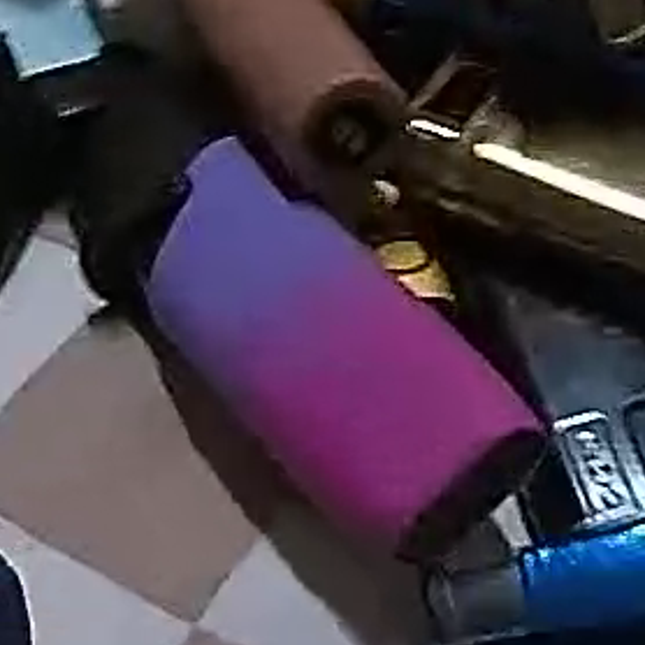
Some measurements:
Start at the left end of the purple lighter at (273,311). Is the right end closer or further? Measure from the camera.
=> closer
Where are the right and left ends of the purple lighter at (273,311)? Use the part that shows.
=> (487,515) and (66,98)
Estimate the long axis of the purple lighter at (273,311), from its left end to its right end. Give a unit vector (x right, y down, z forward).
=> (0.54, 0.51, -0.67)
